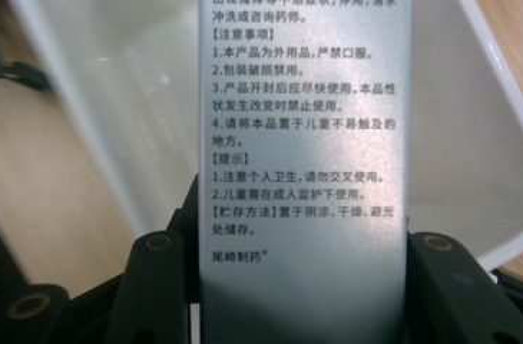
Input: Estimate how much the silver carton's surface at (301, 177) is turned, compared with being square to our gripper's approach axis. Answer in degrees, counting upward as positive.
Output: 15
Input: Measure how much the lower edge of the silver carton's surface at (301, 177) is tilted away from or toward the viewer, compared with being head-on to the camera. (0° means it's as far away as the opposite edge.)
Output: Away by 4 degrees
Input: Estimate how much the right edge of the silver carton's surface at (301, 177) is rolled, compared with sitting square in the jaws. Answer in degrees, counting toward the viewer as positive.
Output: -1
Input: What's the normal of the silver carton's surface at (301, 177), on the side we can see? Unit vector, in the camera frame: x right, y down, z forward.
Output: [0.06, 0.05, -1.00]
